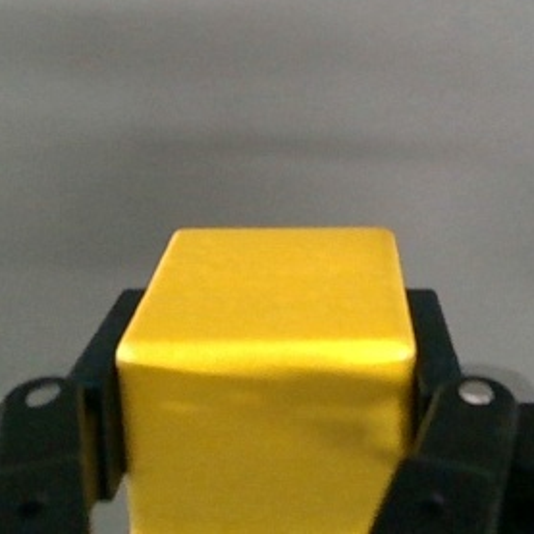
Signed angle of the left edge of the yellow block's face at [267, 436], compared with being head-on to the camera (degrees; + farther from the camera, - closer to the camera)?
4
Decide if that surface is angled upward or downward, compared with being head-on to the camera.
Downward
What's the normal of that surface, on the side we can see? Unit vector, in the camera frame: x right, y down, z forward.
x=-0.06, y=0.44, z=-0.90
